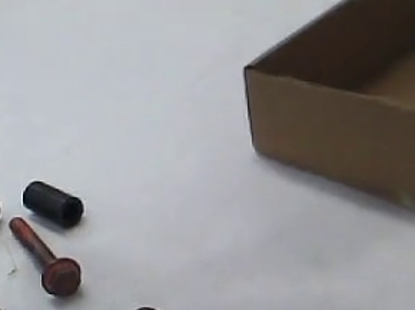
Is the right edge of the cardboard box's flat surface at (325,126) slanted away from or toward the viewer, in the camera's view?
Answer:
toward
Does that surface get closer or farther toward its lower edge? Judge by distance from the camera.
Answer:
farther
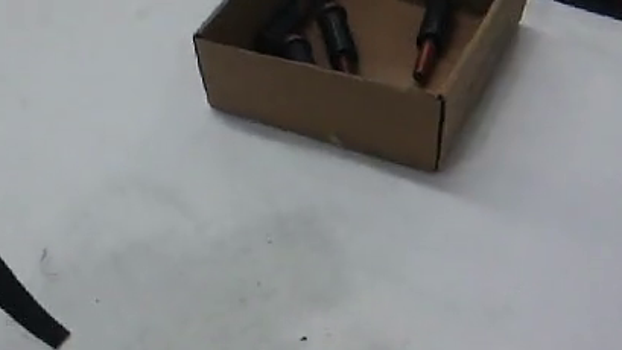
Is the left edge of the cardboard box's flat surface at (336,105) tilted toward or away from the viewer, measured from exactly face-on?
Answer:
away
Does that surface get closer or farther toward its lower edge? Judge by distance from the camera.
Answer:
farther
